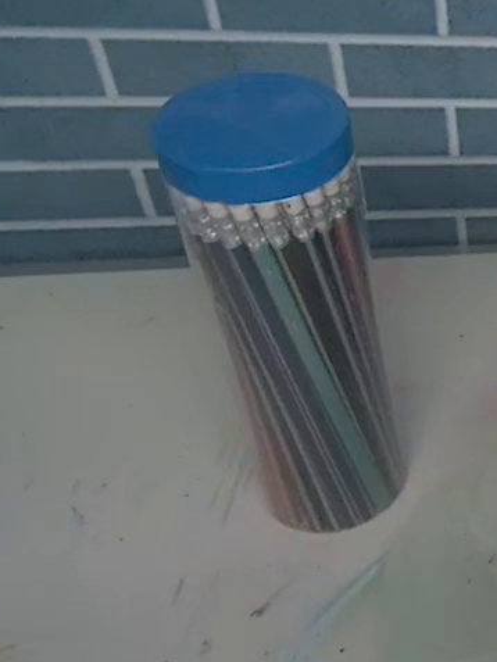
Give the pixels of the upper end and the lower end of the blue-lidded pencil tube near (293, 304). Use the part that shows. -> (239, 73) and (346, 528)
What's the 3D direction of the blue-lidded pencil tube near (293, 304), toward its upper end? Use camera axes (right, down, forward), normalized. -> (-0.20, -0.76, -0.62)
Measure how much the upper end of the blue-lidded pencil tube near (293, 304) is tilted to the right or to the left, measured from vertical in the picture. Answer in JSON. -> {"direction": "left", "degrees": 13}
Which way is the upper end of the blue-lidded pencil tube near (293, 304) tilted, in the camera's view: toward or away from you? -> toward
